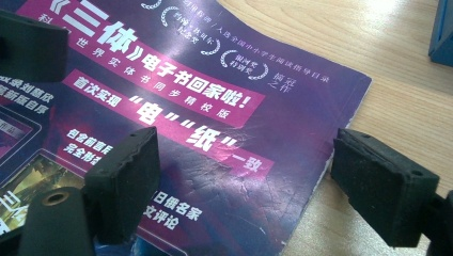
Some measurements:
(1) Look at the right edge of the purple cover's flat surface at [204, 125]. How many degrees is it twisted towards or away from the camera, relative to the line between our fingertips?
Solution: 4° towards.
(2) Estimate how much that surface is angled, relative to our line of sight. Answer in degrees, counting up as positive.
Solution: 31
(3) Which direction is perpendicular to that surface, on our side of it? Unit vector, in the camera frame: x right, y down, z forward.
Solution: x=-0.06, y=-0.49, z=-0.87
